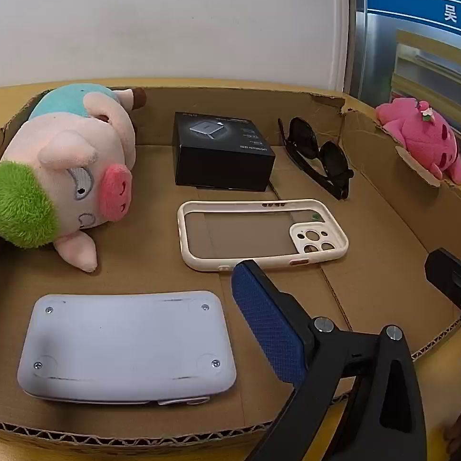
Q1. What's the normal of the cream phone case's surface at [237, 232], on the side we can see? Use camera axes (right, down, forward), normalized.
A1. (0.20, -0.74, -0.64)

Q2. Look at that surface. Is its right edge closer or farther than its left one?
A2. Farther

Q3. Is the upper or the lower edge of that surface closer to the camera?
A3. The lower edge

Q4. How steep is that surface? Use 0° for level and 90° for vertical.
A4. 2 degrees

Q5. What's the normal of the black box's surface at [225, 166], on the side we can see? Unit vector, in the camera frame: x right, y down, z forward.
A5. (0.20, 0.58, -0.79)

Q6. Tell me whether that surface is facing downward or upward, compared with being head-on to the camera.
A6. Downward

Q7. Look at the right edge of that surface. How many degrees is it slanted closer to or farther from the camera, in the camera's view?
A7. Farther from the camera by 13 degrees

